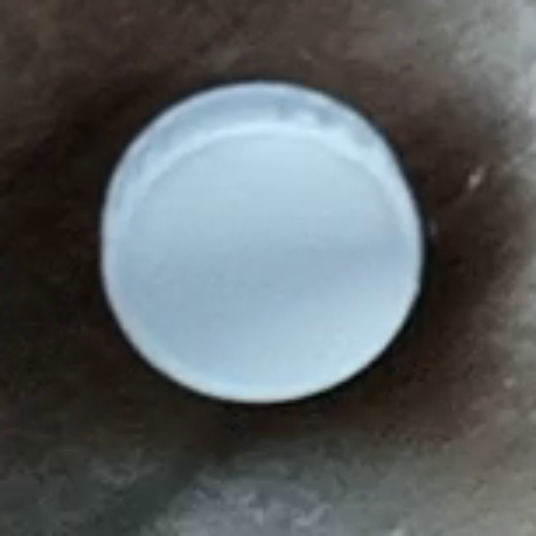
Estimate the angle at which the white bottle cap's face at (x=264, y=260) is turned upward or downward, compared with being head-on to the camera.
17 degrees downward
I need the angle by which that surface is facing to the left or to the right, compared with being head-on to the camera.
1 degree to the right
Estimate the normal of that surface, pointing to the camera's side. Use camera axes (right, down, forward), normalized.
(0.03, 0.29, -0.96)
